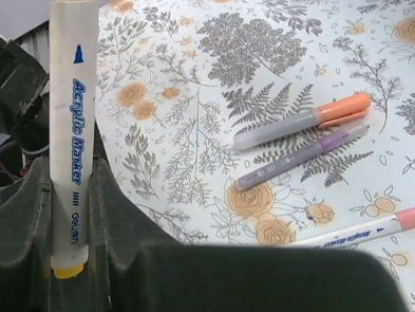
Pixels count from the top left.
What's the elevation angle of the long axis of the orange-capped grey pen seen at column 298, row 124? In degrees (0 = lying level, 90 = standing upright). 0°.
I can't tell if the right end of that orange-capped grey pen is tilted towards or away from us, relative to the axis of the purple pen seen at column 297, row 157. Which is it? Towards us.
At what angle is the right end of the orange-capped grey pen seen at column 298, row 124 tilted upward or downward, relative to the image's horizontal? 17° upward.
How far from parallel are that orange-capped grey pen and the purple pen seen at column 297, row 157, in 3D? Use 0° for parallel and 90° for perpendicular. 14°.
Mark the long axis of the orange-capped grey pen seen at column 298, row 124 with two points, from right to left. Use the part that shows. column 371, row 101 and column 233, row 144
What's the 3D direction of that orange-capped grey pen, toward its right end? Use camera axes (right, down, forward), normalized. [0.95, -0.31, -0.10]
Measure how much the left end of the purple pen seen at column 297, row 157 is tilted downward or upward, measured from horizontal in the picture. 26° downward.
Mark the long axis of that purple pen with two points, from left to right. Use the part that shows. column 235, row 187 and column 366, row 124
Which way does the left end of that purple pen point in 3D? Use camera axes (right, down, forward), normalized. [-0.88, 0.47, -0.06]
